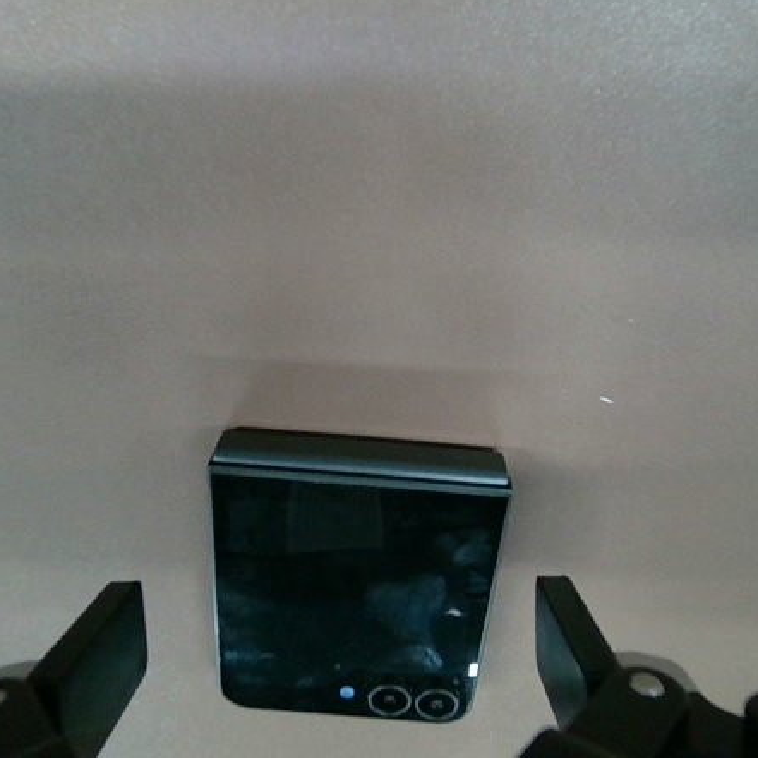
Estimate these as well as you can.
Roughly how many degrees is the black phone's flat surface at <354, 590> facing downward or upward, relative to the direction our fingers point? 16° down.
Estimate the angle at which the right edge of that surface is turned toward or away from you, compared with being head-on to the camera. 5° toward.
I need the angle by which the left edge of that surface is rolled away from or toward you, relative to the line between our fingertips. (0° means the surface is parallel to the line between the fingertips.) 2° away.
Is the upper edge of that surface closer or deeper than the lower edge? Closer.
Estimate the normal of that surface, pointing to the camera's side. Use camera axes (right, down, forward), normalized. [-0.03, 0.42, -0.91]
